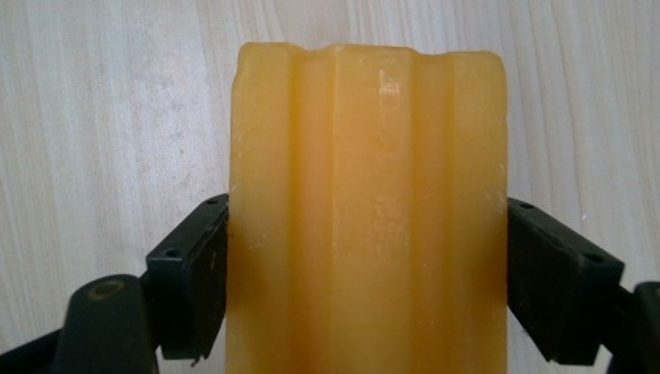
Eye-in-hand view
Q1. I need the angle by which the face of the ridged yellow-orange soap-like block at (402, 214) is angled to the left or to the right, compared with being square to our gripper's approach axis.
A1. 5° right

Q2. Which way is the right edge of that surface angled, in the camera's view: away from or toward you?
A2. away

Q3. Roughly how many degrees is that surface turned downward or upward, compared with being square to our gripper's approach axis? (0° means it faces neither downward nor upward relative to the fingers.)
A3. 20° up

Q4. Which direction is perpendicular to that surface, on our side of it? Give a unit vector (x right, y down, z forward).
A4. x=0.09, y=-0.03, z=-1.00

